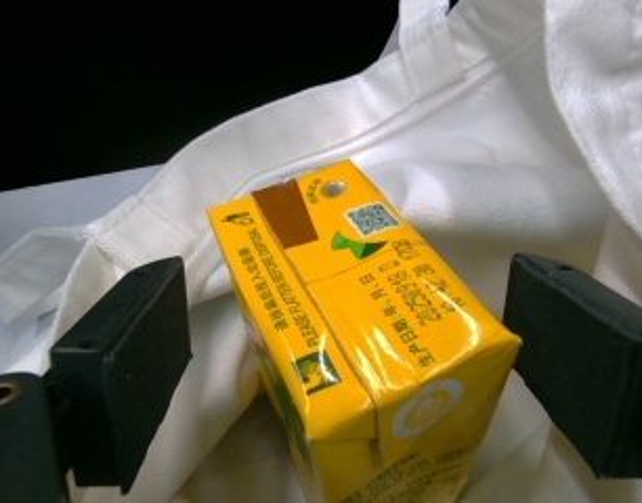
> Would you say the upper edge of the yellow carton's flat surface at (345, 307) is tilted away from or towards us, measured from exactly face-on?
Away from us.
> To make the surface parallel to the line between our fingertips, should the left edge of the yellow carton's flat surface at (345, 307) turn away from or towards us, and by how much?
Turn it 7° towards us.
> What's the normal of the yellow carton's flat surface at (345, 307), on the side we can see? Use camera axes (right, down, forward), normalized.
x=-0.08, y=-0.69, z=-0.72
